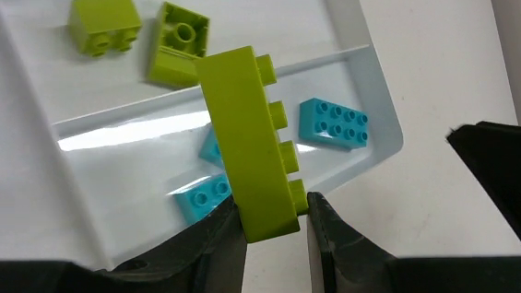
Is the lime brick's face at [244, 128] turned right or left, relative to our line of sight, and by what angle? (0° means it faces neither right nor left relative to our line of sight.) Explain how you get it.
Normal (right, down, forward): x=-0.04, y=0.22, z=-0.98
Result: Left by 5 degrees.
